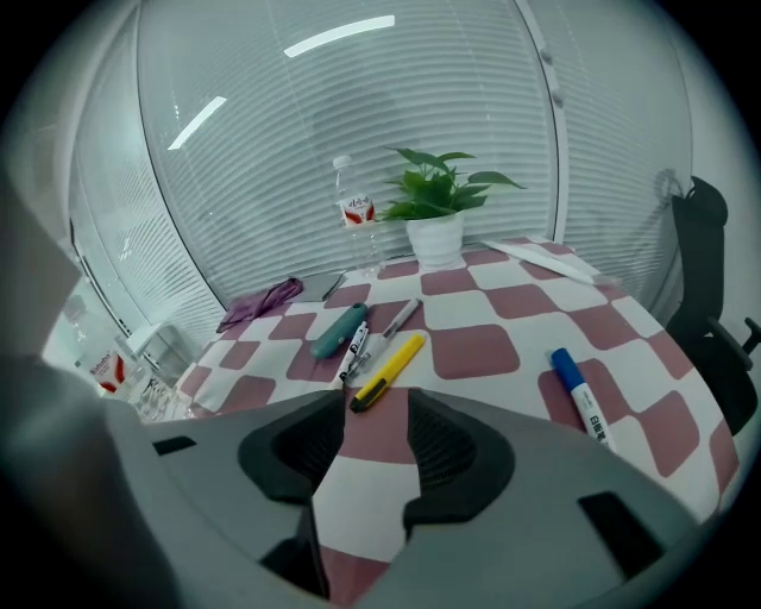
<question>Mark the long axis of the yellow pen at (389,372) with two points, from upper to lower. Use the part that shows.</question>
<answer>(422,334) and (353,411)</answer>
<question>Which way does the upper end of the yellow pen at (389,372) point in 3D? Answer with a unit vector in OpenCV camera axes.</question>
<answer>[0.65, -0.54, 0.53]</answer>
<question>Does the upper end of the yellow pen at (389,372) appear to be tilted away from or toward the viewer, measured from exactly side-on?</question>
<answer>Away.</answer>
